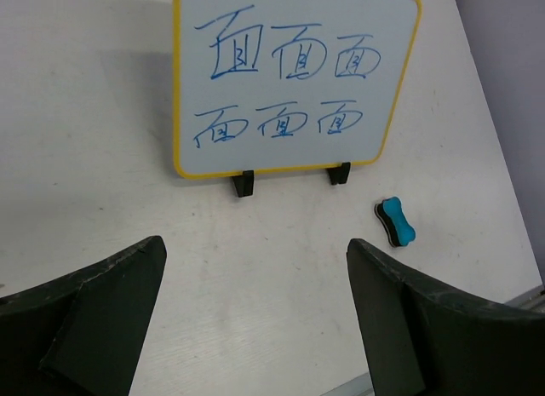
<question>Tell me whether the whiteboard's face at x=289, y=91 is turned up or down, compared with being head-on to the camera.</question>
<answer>Down</answer>
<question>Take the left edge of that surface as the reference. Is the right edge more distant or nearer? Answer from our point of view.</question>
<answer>More distant</answer>
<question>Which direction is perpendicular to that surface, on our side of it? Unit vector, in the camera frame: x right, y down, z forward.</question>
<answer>x=0.48, y=0.43, z=-0.77</answer>
